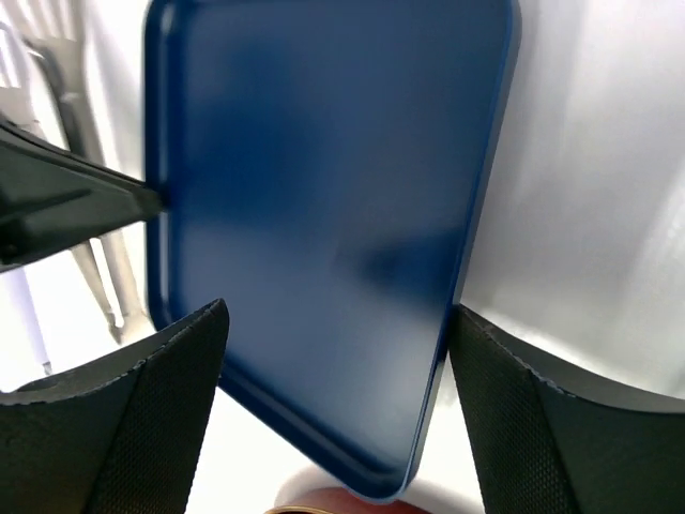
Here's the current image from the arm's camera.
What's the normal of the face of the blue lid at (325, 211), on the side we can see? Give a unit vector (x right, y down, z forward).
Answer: x=-0.61, y=0.23, z=-0.76
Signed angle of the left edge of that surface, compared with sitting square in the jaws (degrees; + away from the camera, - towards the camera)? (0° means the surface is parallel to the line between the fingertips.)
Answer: 37
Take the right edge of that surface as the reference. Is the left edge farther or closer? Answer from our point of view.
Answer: Farther
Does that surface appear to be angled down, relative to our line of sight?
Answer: Yes
